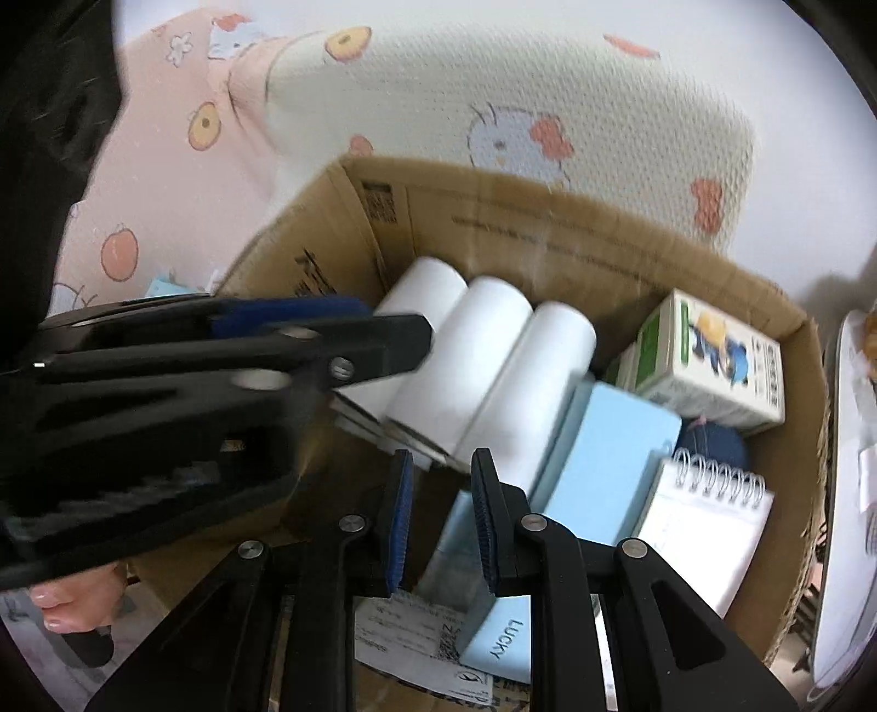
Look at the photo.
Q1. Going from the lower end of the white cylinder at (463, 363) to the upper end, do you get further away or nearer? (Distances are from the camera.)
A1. further away

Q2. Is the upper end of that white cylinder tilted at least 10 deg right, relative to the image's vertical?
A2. yep

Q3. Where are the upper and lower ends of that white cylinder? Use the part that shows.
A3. (507, 283) and (417, 443)

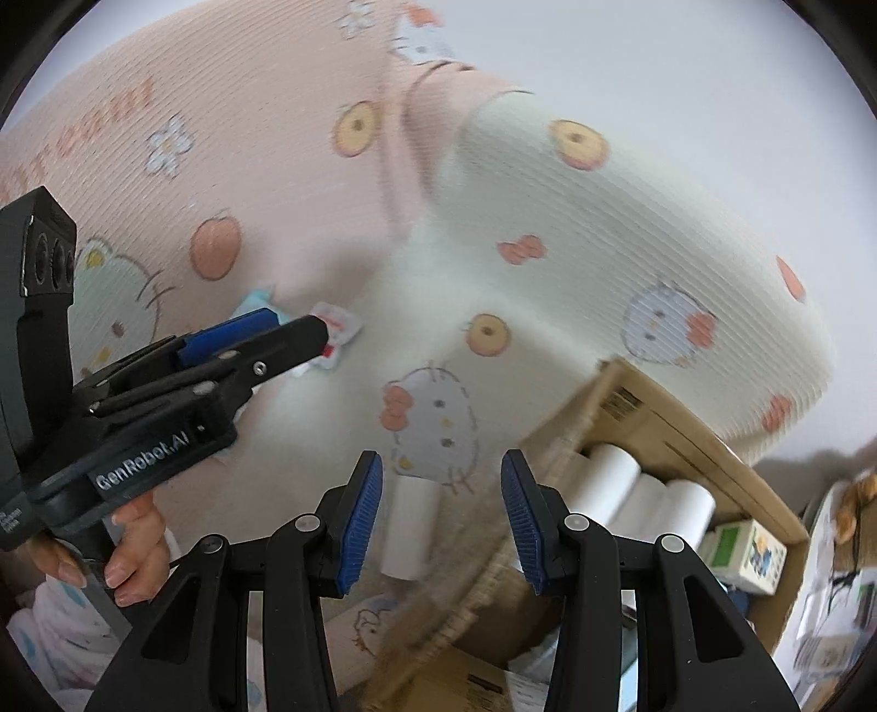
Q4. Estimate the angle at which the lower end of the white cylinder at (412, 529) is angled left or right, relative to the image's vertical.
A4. 11 deg left

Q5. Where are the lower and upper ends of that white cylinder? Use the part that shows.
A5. (402, 579) and (421, 478)

